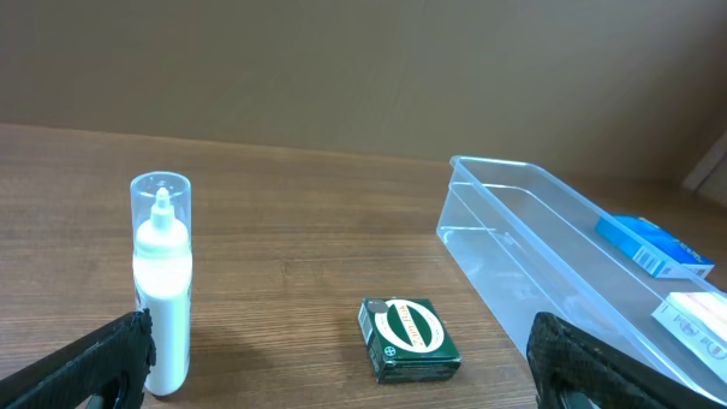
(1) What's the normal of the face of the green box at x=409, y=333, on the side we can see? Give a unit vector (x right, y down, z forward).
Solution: (0.22, -0.85, -0.49)
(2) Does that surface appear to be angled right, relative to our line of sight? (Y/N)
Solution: Y
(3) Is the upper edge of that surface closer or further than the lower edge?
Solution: further
